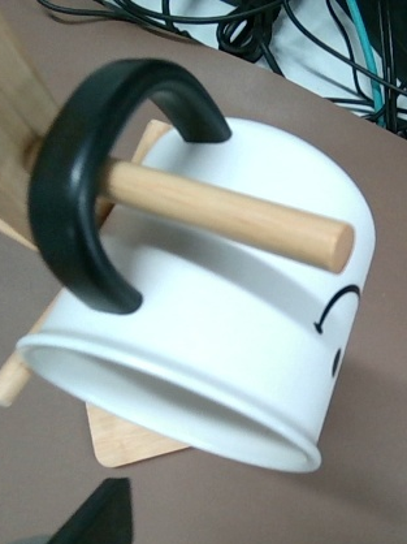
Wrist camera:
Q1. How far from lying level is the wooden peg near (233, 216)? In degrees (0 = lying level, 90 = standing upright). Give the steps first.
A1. Ends: left (104, 177); right (351, 251)
Axis, right to left (right, down, forward): x=-0.80, y=-0.28, z=0.53
Up: x=-0.11, y=-0.31, z=-0.95
Result: 19°

